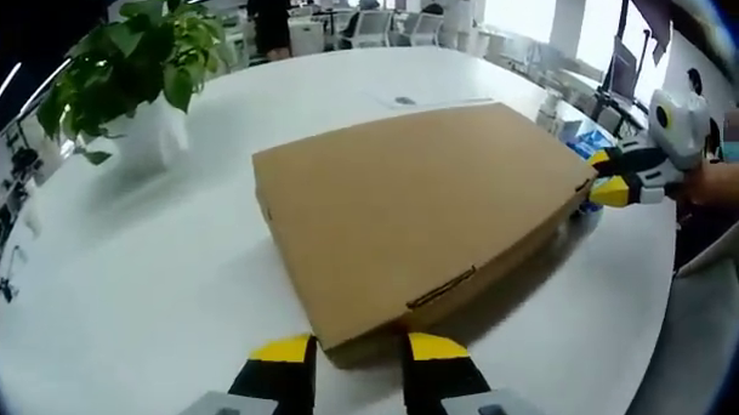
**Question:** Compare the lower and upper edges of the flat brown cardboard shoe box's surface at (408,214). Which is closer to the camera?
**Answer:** The lower edge

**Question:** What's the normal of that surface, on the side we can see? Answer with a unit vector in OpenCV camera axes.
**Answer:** x=0.02, y=-0.69, z=-0.72

